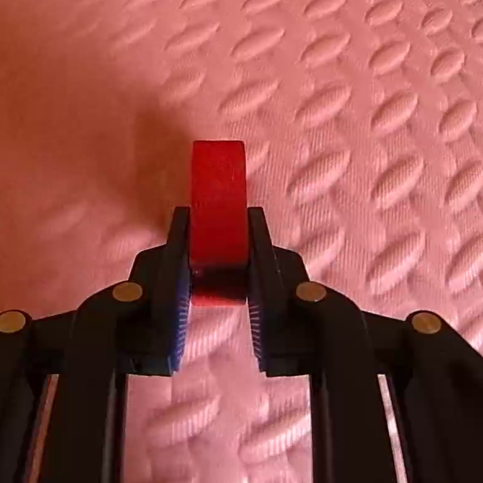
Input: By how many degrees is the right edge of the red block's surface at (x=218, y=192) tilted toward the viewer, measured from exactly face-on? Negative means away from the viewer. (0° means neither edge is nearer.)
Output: -1
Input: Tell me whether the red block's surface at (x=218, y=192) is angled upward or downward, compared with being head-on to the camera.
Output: Up.
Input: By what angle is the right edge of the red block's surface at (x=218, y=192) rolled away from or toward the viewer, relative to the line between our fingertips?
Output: Away by 1°.
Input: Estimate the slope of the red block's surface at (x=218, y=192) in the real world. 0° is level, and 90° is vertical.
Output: 6°.
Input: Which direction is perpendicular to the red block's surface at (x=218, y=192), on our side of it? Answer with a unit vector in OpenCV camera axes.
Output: (0.07, -0.28, -0.96)
